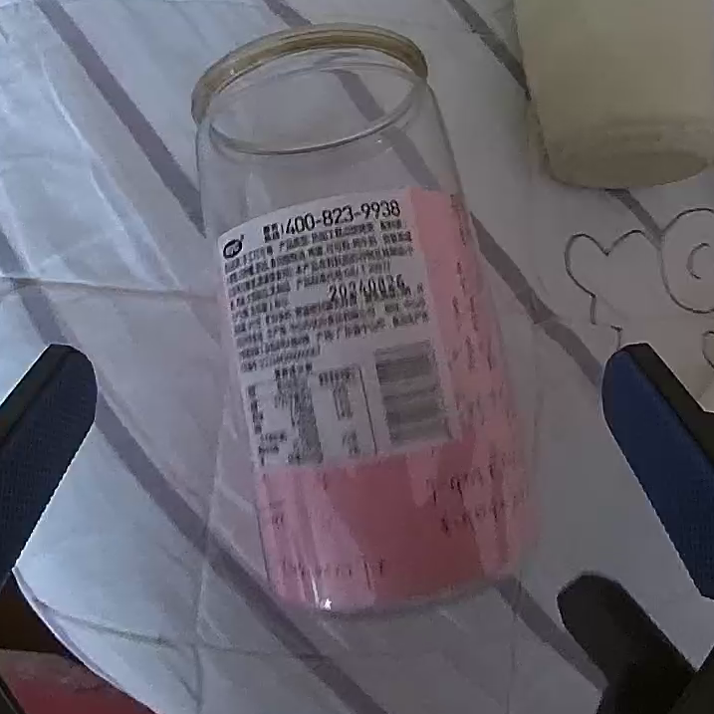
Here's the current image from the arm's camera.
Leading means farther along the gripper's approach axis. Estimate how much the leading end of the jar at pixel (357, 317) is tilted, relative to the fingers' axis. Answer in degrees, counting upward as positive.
52
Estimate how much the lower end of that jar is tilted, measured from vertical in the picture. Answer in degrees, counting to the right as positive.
12
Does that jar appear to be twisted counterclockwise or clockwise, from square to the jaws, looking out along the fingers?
counterclockwise
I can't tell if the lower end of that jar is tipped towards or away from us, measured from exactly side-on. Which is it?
towards us
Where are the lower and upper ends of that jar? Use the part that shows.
(417, 602) and (299, 27)
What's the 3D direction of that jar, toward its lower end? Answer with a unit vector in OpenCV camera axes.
x=0.20, y=0.98, z=-0.10
